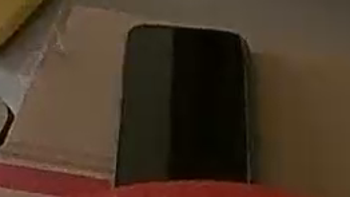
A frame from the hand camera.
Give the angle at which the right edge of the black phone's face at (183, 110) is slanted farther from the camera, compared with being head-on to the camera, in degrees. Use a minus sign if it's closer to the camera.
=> 5
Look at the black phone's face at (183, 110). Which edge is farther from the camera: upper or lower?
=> upper
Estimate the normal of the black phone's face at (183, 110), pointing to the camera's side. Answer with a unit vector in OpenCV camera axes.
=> (0.06, -0.70, -0.71)
